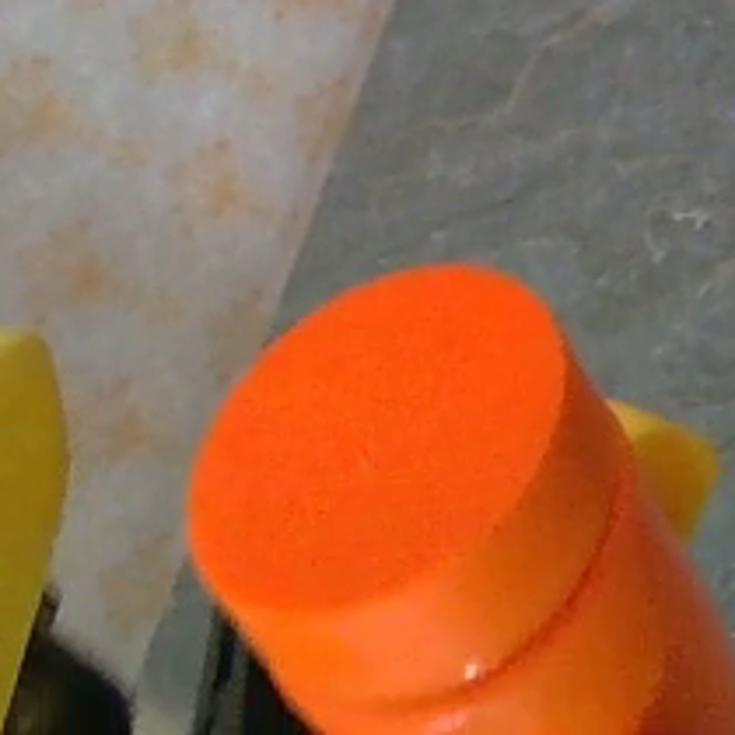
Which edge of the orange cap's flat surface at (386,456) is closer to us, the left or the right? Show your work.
Normal (right, down, forward): x=-0.40, y=-0.61, z=-0.69
Result: the right edge
